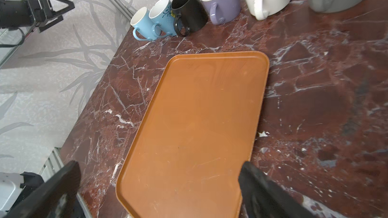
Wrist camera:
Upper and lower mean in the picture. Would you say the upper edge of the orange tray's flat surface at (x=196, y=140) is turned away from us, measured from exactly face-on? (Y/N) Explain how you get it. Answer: Normal (right, down, forward): (-0.45, -0.38, -0.81)
Result: Y
